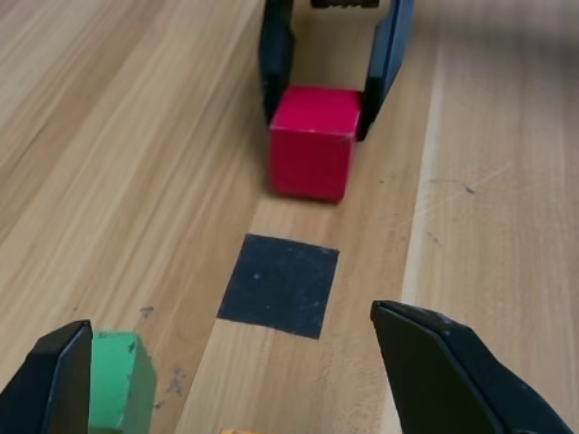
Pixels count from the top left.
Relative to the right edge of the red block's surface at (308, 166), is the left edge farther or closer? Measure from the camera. Farther.
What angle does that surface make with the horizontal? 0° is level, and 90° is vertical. 83°.
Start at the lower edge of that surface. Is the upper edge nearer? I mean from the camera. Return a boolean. True
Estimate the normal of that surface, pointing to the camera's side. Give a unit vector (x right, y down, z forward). (-0.23, 0.63, -0.74)
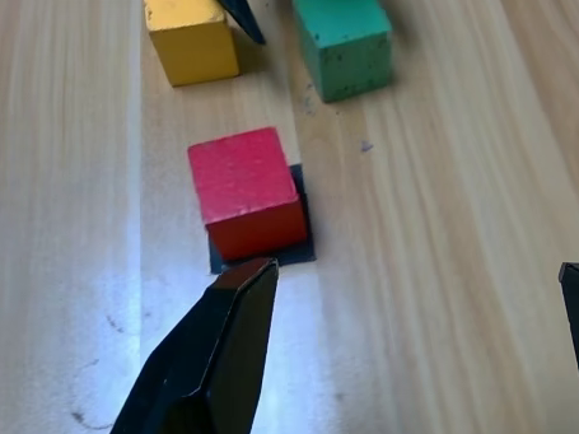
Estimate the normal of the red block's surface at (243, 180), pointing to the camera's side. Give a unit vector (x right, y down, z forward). (-0.10, -0.48, -0.87)
